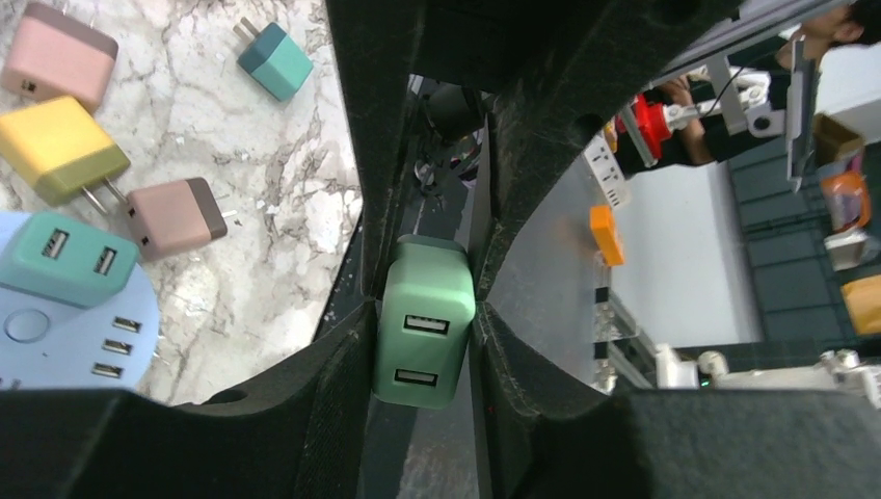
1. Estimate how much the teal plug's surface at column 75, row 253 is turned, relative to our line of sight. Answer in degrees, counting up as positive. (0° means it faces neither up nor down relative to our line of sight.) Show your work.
Normal (right, down, forward): [0.76, -0.21, -0.62]
Result: 12
